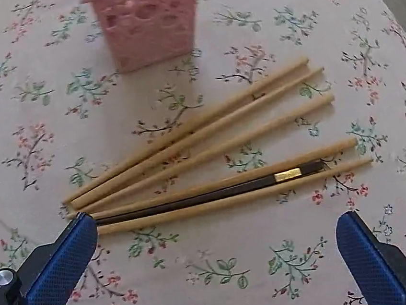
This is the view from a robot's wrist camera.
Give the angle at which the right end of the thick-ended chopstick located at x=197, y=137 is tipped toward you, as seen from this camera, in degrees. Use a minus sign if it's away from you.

-12

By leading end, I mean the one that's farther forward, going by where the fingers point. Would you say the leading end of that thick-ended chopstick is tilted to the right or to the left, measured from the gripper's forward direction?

right

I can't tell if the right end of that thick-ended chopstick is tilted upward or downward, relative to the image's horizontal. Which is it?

up

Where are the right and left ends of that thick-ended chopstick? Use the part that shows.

x=321, y=67 and x=73, y=207

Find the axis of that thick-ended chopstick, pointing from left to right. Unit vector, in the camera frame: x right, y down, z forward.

[0.86, -0.49, 0.16]

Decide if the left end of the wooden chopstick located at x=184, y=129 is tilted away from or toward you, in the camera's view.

toward

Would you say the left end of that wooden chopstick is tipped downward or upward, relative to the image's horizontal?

down

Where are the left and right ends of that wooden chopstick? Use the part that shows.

x=64, y=203 and x=307, y=58

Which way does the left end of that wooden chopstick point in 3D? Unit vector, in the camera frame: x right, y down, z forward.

[-0.84, 0.52, -0.14]

